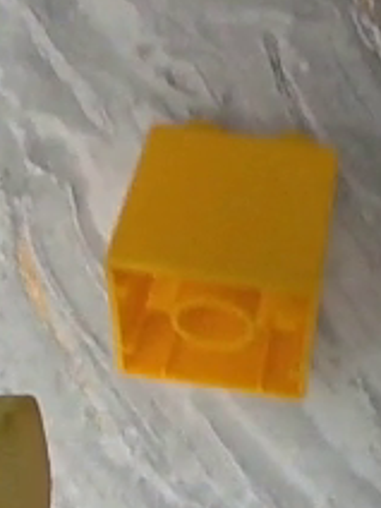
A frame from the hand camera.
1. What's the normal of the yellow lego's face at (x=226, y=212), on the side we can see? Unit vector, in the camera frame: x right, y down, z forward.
(-0.04, -0.59, -0.81)
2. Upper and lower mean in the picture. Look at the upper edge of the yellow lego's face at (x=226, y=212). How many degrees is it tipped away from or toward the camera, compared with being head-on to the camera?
39° away
